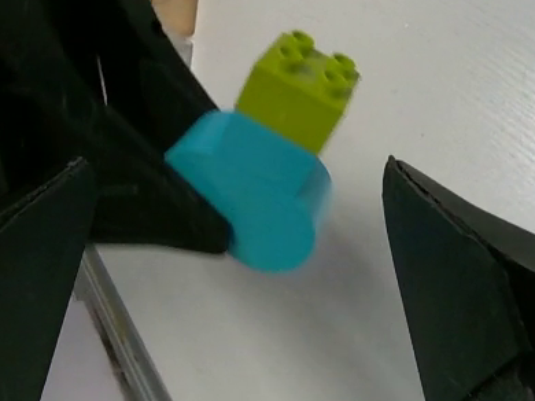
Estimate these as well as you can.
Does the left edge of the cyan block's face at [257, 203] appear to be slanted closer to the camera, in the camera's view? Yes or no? no
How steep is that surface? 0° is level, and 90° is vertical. 44°
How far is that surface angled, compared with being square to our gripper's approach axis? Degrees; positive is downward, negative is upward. -25
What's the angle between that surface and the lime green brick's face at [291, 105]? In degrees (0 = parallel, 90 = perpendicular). 3°
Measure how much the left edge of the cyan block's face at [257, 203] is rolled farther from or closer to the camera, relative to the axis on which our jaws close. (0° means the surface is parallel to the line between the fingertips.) 19° farther
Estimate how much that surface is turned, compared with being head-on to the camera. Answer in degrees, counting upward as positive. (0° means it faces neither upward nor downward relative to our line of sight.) -36
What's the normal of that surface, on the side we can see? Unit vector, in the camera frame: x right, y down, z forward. [-0.32, 0.55, -0.77]
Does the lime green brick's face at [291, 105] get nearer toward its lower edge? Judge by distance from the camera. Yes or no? no
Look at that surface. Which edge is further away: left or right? left
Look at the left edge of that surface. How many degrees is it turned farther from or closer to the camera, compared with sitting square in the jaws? 22° farther
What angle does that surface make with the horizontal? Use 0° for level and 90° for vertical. 45°
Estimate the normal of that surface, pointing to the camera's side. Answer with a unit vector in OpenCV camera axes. [-0.37, 0.57, -0.74]
